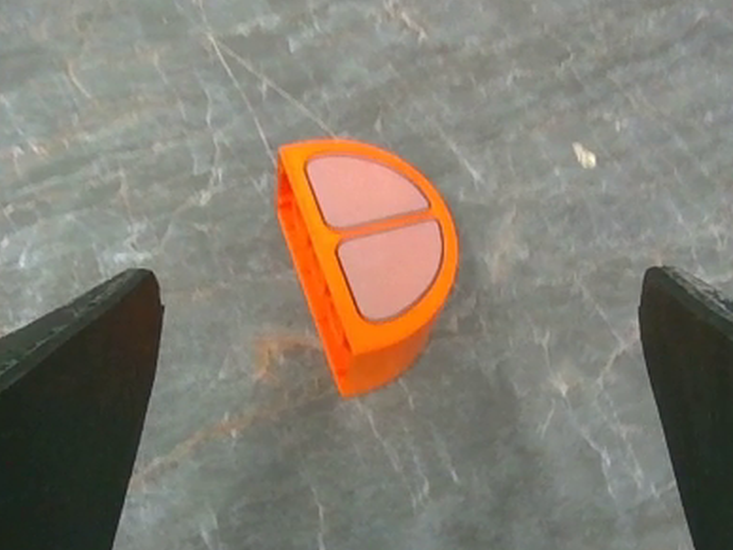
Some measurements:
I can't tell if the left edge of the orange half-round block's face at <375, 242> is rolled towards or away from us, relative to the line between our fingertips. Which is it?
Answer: towards
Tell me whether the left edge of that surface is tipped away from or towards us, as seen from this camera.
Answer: towards
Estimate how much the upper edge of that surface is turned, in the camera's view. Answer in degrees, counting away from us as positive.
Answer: 31
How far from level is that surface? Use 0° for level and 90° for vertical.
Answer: 0 degrees
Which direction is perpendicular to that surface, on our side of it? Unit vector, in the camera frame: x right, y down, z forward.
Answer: [0.11, -0.48, -0.87]
